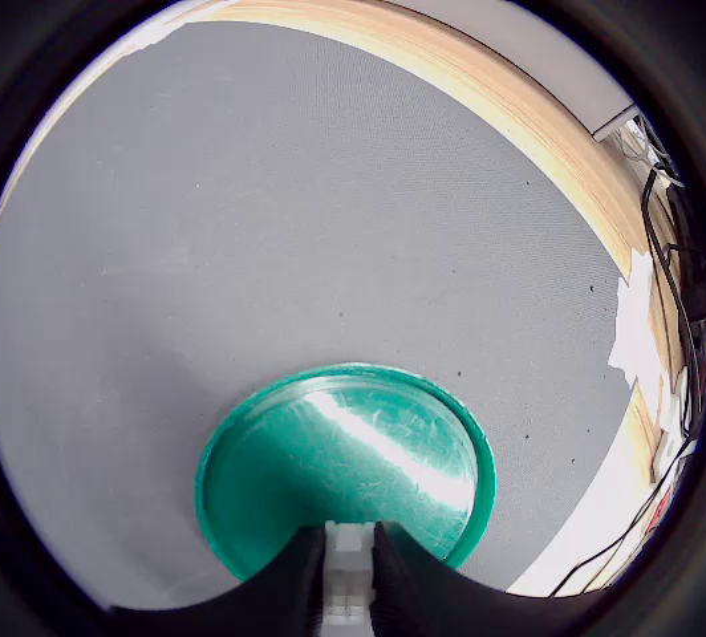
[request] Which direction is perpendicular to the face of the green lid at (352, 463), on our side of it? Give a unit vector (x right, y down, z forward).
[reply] x=0.14, y=-0.13, z=-0.98
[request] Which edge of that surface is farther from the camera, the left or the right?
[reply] right
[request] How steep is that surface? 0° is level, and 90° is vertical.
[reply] 0 deg
